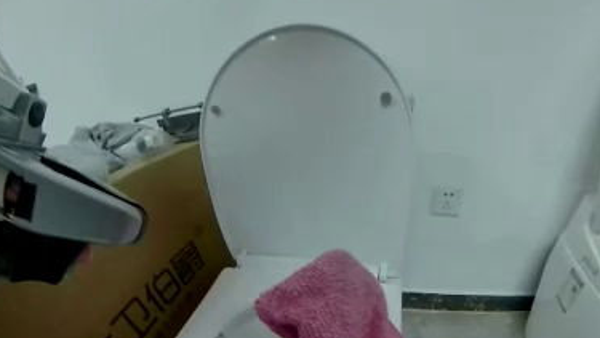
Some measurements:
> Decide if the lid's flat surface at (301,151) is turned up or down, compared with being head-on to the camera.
down
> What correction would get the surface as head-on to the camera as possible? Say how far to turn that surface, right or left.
turn it right by 20 degrees
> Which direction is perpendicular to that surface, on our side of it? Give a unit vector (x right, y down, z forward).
(-0.34, 0.25, -0.91)
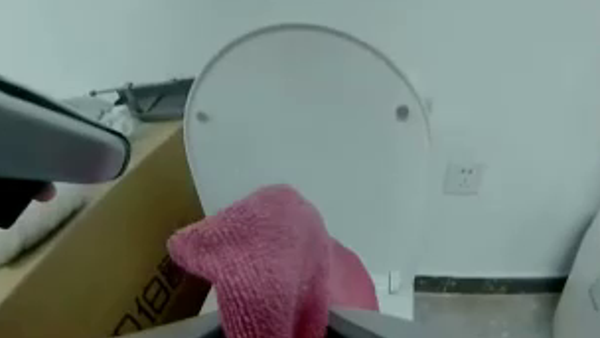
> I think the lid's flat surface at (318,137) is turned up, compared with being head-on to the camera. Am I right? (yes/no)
no
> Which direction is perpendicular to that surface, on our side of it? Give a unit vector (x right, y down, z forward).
(-0.24, 0.49, -0.84)
